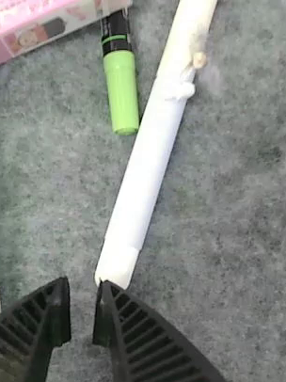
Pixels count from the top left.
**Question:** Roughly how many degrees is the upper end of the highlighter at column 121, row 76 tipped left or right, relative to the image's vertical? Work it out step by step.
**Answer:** Ends: upper column 113, row 11; lower column 128, row 135
Result: 7 degrees left

